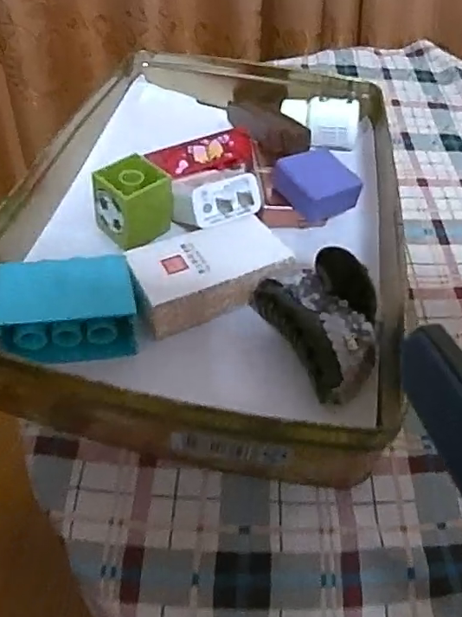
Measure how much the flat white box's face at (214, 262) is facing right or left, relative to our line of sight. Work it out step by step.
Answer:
Normal (right, down, forward): (0.06, -0.64, -0.76)
Result: right by 3°
